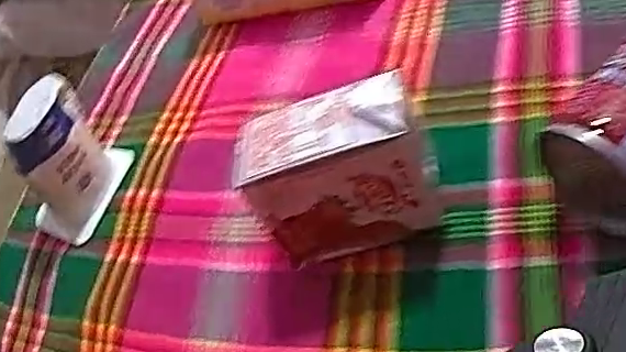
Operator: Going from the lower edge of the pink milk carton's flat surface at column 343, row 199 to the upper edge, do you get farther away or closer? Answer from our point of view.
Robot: Closer
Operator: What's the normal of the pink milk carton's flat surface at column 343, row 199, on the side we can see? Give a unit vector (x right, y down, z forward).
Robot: x=-0.03, y=0.69, z=-0.72
